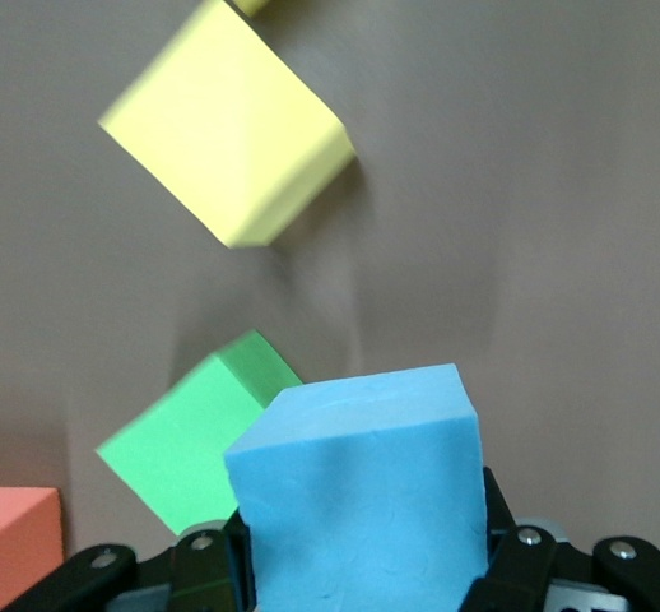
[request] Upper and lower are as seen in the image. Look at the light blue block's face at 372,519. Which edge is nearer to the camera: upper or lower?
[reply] upper
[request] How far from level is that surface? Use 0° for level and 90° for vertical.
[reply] 2°
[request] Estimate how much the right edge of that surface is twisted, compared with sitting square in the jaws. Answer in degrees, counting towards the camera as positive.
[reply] 0
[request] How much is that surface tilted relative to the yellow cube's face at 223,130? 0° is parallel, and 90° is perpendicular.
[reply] 2°
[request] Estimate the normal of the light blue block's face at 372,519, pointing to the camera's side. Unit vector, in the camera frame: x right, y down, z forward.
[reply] (-0.15, 0.11, -0.98)
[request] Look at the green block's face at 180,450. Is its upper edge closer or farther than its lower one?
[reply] closer
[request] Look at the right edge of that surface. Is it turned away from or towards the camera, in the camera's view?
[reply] towards
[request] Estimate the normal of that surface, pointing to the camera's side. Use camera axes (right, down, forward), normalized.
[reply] (-0.15, 0.11, -0.98)
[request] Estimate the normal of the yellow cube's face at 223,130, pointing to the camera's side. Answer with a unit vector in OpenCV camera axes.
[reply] (-0.13, 0.14, -0.98)
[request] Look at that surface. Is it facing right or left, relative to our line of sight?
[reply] left
